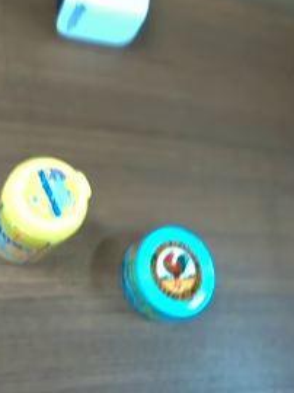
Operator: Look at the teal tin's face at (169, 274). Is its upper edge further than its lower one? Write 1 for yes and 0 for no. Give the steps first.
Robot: Normal (right, down, forward): (0.48, -0.33, -0.81)
Result: 1
